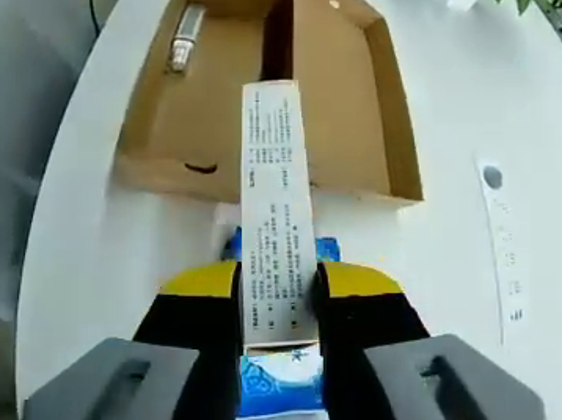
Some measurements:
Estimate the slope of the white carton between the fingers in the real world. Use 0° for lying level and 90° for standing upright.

2 deg

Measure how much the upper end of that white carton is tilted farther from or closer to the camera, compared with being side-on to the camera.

farther by 22 deg

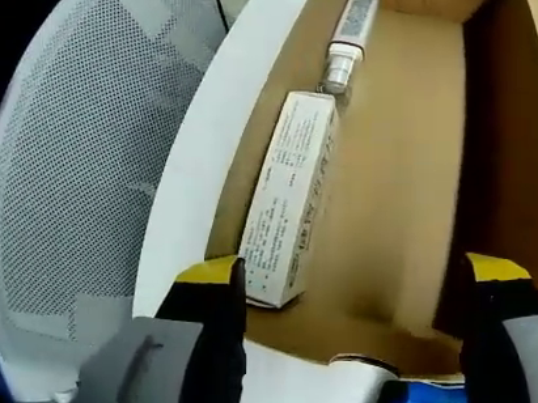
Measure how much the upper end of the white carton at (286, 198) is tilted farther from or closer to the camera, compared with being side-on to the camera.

farther by 8 deg

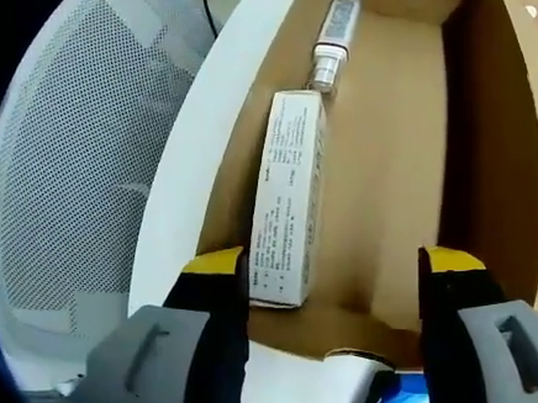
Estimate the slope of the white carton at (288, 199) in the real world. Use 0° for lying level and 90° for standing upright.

1 deg

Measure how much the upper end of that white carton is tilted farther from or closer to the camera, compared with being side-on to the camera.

farther by 10 deg

